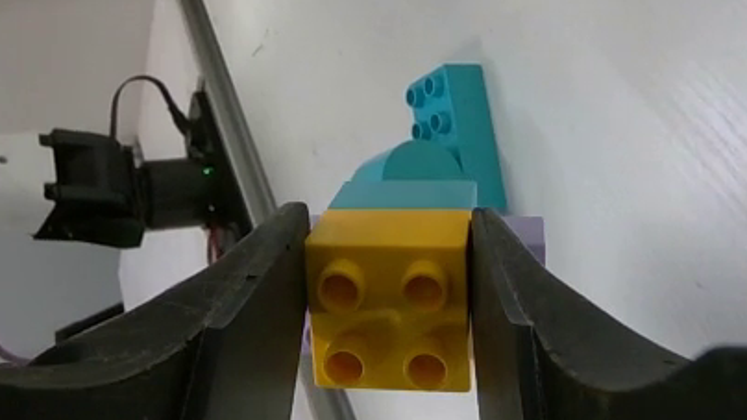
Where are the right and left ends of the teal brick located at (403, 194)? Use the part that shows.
(476, 193) and (330, 194)
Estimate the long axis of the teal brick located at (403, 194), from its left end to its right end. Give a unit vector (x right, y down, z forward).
x=0.99, y=0.00, z=-0.13
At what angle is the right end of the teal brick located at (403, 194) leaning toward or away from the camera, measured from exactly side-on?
Toward the camera by 5 deg.
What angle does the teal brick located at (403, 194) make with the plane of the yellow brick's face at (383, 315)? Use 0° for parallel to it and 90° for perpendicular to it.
3 deg.
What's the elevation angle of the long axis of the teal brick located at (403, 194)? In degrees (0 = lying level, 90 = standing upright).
55 deg.
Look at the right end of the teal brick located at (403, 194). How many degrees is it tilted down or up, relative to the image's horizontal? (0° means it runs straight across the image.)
0 deg.
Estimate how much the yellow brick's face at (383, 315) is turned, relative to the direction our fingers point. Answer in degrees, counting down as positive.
-36
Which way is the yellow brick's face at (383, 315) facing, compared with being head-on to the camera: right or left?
Left.
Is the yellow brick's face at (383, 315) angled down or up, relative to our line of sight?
Down.
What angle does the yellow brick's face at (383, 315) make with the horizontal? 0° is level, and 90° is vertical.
53 deg.
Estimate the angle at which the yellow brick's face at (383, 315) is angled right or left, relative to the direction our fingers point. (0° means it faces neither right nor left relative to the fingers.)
Left by 7 deg.
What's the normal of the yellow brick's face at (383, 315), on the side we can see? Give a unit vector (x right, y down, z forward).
x=-0.17, y=0.34, z=-0.92
